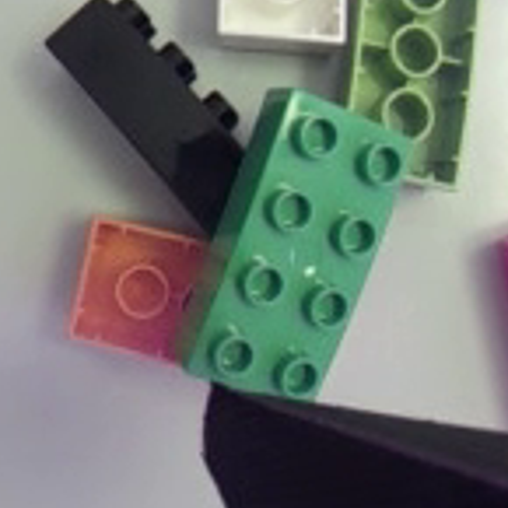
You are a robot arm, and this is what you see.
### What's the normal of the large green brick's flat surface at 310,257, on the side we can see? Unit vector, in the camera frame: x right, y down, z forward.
x=0.24, y=0.18, z=-0.95

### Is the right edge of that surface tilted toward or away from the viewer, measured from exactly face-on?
Away from the viewer

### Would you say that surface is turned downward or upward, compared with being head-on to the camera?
Downward

